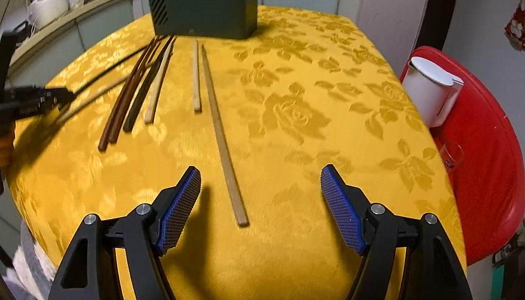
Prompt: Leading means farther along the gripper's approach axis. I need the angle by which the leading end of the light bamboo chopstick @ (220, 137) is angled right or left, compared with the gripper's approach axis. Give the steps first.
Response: Ends: upper (202, 45); lower (244, 226)
Axis, lower to upper (right, down, forward): [-0.31, -0.75, 0.59]
Fingers: [-0.01, -0.40, 0.91]
Result: left by 20°

